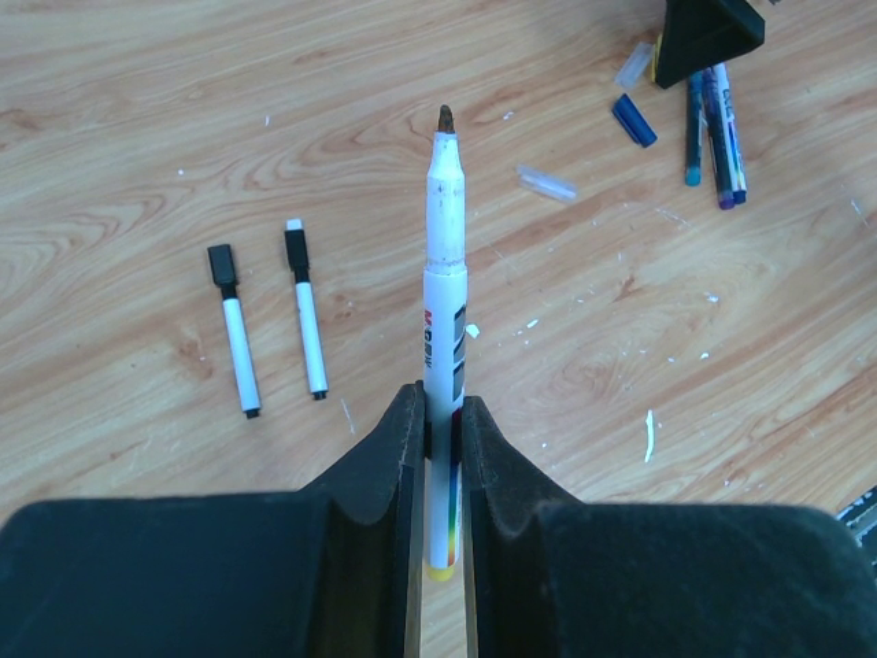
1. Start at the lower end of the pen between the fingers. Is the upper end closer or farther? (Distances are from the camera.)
closer
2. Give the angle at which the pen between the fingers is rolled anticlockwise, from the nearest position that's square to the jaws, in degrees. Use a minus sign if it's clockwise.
0
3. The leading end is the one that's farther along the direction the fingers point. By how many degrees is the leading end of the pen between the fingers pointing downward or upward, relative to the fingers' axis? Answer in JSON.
{"direction": "up", "degrees": 64}
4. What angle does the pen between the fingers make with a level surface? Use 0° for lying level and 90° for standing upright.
35 deg
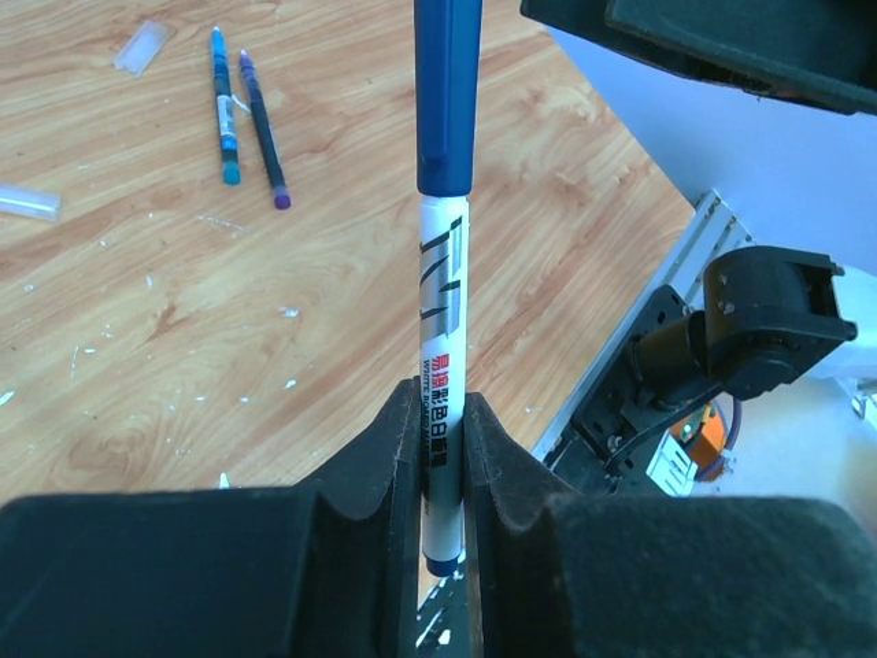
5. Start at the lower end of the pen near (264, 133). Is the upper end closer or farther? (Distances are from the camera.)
farther
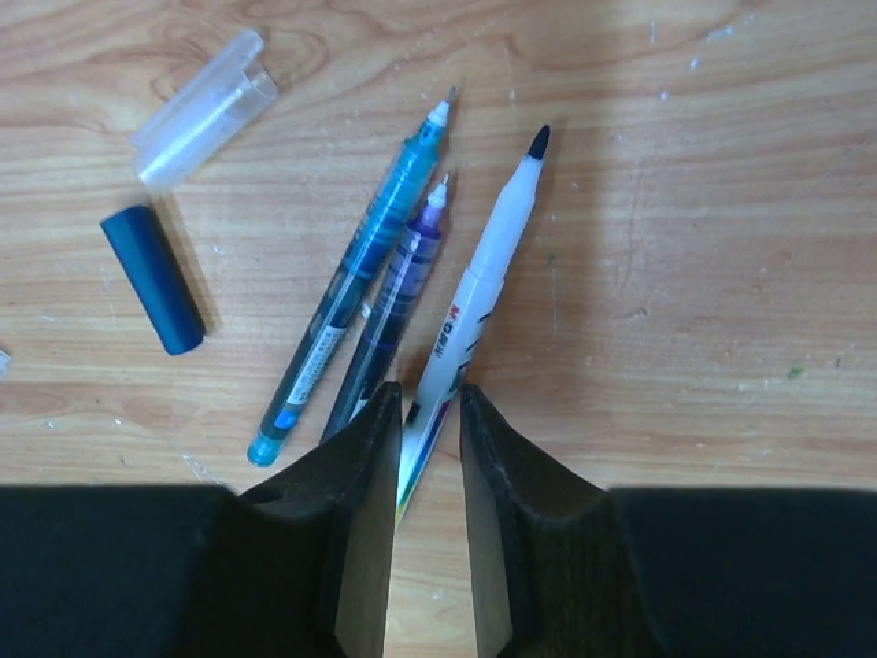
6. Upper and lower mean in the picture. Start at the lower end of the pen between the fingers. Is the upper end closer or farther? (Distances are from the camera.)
closer
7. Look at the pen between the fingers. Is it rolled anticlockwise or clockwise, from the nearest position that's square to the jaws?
clockwise
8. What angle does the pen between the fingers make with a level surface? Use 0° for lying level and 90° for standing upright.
4 deg
